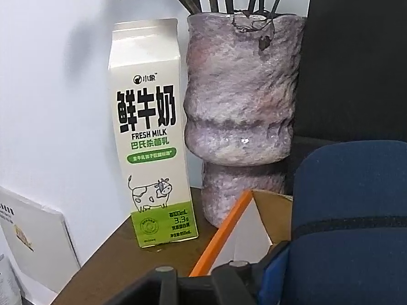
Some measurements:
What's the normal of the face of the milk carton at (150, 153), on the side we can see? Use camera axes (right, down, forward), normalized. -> [0.16, 0.36, -0.92]
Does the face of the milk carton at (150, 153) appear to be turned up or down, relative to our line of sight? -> down
